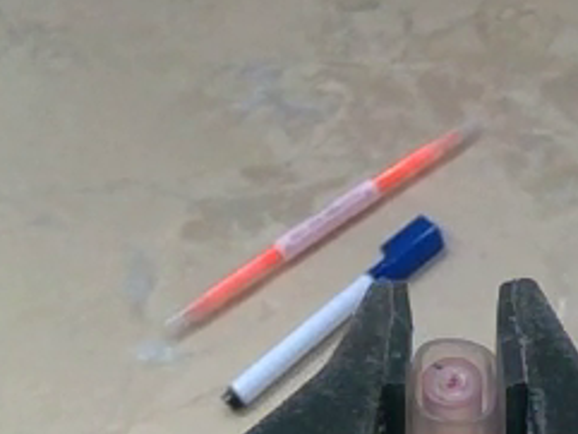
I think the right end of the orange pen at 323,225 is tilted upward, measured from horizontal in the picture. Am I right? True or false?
true
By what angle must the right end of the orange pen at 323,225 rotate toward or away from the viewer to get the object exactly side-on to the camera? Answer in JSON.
{"turn": "toward", "degrees": 11}
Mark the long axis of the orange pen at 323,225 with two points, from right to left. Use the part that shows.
473,125 and 167,329
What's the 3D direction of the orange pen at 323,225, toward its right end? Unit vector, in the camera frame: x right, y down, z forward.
(0.82, -0.55, 0.16)
